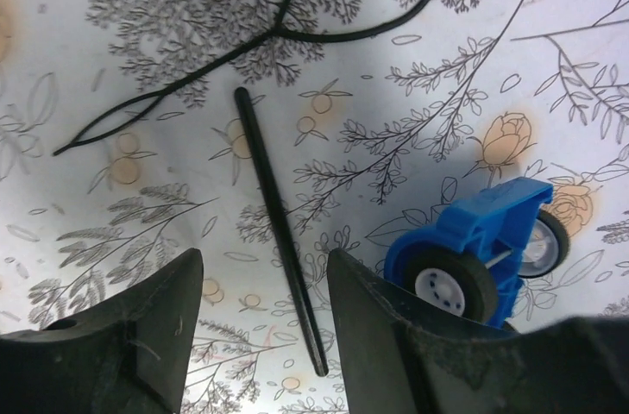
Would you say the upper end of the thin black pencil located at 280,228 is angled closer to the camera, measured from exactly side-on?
Yes.
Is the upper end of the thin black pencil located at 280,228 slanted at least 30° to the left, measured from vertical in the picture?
No.
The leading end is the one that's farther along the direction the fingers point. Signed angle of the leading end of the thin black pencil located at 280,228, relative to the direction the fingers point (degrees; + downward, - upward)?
-64
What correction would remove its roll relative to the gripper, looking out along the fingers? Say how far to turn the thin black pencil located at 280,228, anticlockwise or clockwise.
Turn it clockwise by 16°.
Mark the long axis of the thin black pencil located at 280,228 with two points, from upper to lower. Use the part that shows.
240,87 and 323,376
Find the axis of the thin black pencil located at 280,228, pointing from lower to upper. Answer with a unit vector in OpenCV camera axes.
x=-0.21, y=-0.88, z=-0.42
